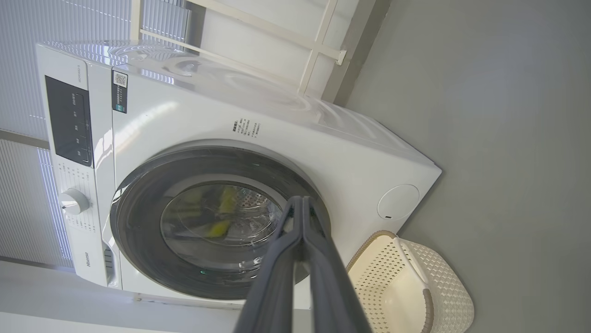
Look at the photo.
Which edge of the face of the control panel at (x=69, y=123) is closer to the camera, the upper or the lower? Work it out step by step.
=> Normal (right, down, forward): (0.01, 0.45, -0.89)
Result: the upper edge
